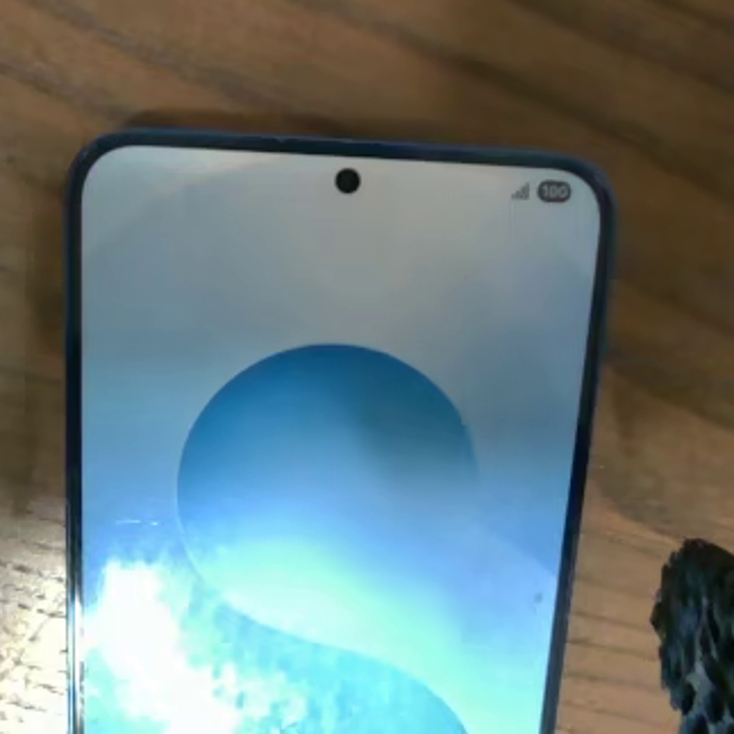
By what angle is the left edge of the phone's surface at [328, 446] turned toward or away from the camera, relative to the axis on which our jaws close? 4 degrees toward
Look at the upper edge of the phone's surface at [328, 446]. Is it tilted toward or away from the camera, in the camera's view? Toward
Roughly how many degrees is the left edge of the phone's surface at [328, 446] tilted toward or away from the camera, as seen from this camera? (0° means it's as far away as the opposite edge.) 4 degrees toward
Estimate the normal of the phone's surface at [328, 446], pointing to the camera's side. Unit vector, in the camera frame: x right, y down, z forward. (0.12, 0.19, -0.97)
